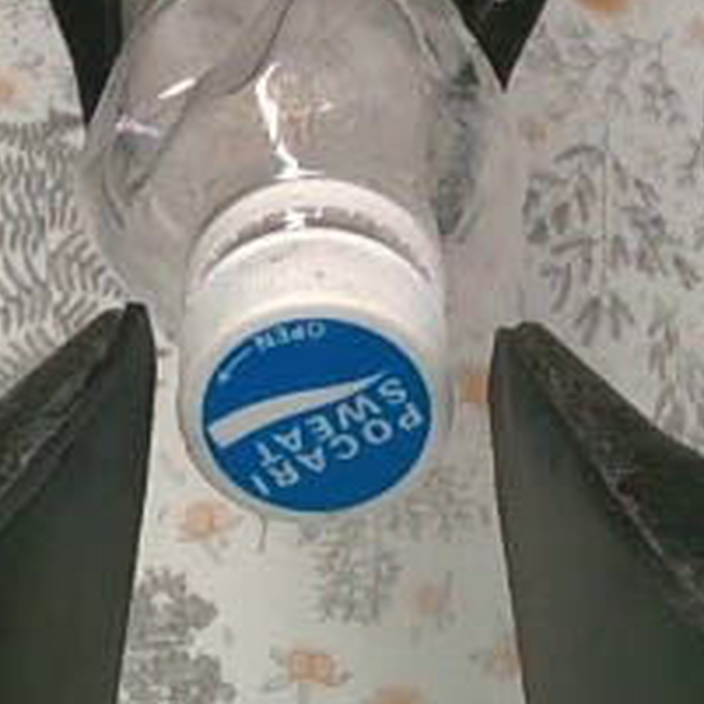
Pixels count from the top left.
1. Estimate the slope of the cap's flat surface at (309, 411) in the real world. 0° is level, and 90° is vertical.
53 degrees
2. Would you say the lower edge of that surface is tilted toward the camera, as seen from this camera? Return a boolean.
false
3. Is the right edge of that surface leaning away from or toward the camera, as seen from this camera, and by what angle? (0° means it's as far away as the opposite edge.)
away from the camera by 2 degrees
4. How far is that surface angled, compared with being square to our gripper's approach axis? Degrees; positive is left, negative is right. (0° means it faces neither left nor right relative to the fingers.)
-3
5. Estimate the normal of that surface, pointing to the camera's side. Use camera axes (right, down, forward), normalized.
x=0.06, y=0.50, z=-0.87
